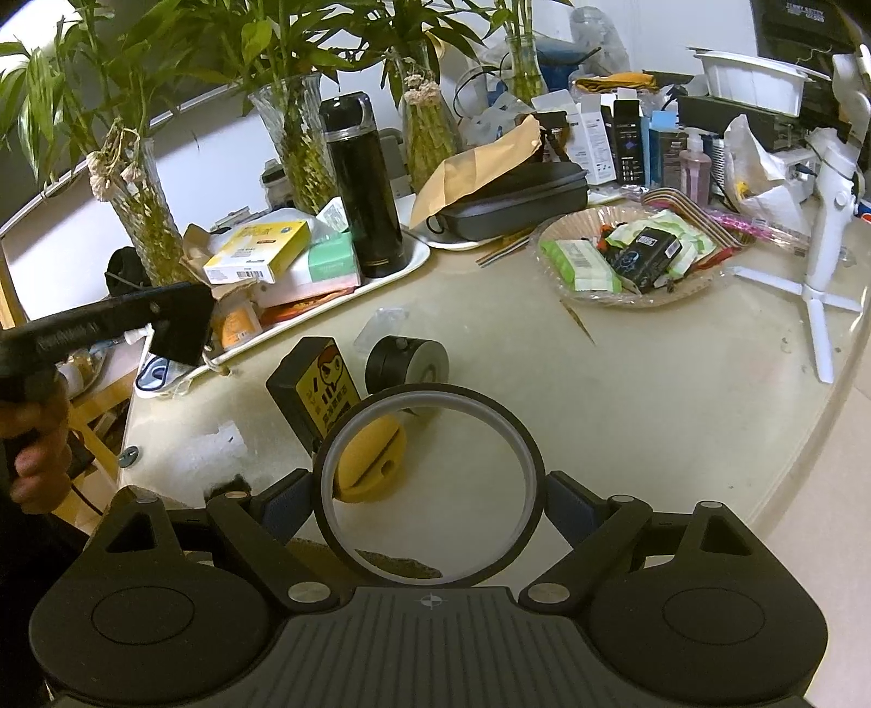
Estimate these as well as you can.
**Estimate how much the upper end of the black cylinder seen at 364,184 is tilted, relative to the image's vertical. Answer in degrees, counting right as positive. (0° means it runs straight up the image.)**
-14

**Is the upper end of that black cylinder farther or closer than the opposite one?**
Closer.

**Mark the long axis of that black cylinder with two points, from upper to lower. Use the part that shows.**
342,94 and 387,275

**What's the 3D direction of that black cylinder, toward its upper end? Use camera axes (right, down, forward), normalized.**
x=-0.16, y=-0.79, z=-0.60

